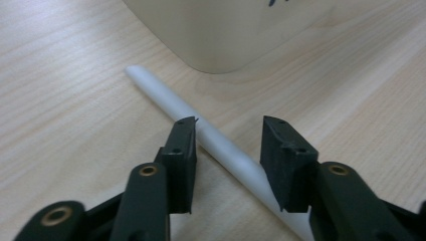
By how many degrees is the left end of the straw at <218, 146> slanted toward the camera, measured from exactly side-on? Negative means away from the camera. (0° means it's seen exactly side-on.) -19
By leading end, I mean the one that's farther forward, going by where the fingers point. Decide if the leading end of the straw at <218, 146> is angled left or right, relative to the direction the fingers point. Left
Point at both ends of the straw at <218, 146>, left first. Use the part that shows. <131, 62> and <314, 239>
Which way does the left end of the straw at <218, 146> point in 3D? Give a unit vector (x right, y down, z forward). (-0.69, -0.64, 0.34)
